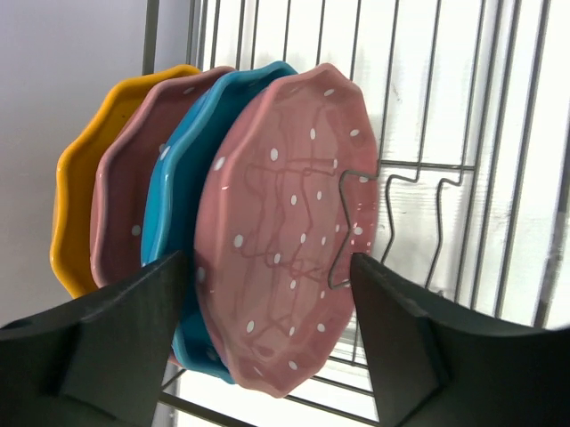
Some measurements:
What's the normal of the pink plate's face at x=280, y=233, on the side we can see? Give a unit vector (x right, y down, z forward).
[0.86, 0.12, -0.50]
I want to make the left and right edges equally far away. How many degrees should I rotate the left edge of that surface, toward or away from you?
Turn it 60° away from me.
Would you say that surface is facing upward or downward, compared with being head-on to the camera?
Down.
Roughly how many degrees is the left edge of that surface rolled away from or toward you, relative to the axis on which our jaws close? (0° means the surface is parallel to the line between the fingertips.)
59° toward.
